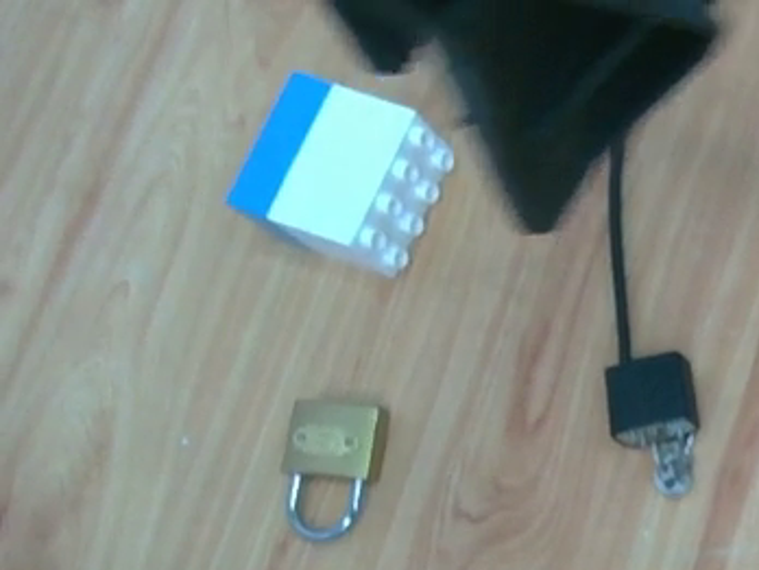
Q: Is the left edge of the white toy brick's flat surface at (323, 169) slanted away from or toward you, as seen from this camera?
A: Away.
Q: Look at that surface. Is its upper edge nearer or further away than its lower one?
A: Further away.
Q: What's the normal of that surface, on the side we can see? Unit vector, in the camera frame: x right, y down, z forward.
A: (-0.50, -0.37, -0.78)
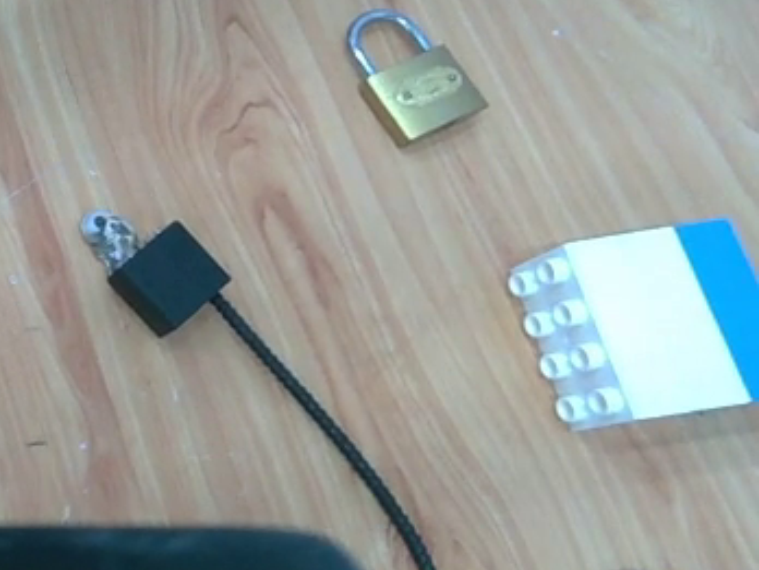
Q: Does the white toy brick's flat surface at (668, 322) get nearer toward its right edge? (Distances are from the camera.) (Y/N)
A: N
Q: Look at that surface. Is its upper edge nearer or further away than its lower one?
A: Further away.
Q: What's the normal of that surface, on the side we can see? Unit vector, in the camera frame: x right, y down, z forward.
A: (0.43, -0.29, -0.86)
